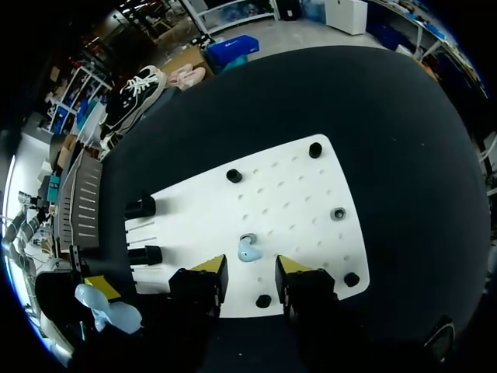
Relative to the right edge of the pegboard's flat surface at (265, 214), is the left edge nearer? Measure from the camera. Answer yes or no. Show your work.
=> Normal (right, down, forward): [-0.29, -0.24, -0.93]
Result: no
